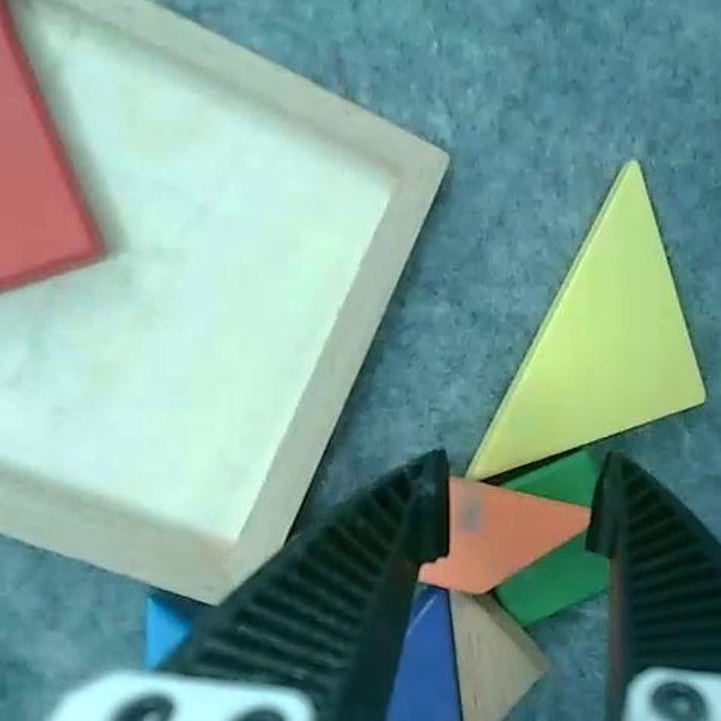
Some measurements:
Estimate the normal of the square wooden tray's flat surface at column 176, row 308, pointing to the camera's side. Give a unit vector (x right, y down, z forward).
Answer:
(0.04, -0.03, -1.00)
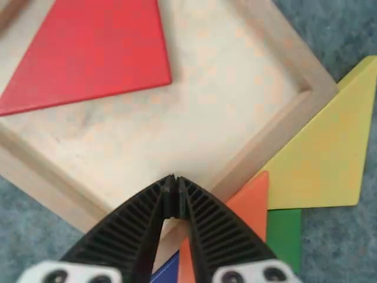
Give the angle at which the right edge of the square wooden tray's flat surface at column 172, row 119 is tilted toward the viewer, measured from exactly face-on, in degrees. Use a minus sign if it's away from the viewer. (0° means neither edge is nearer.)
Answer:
-3
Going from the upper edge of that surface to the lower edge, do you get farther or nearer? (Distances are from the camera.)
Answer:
farther
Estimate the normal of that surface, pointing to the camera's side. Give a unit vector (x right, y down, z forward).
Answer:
(0.11, 0.23, -0.97)
